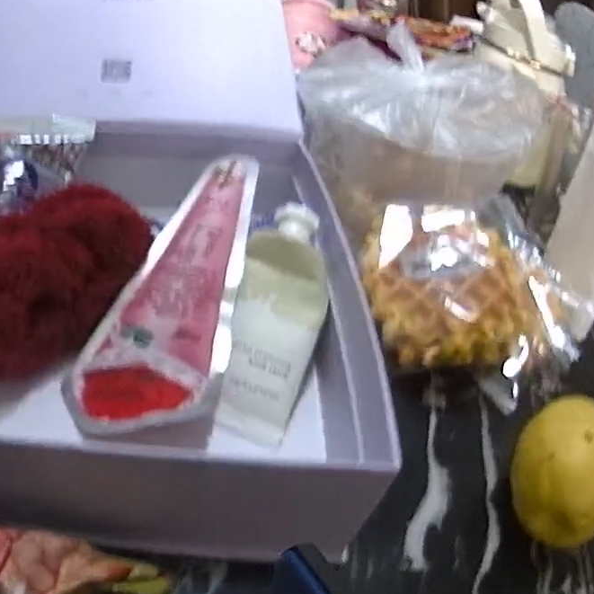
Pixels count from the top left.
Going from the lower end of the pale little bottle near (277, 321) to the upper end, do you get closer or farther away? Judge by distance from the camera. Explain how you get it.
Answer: Ends: upper (301, 203); lower (246, 439)
Axis, lower to upper (right, down, forward): x=0.21, y=-0.91, z=0.37
Result: Farther away.
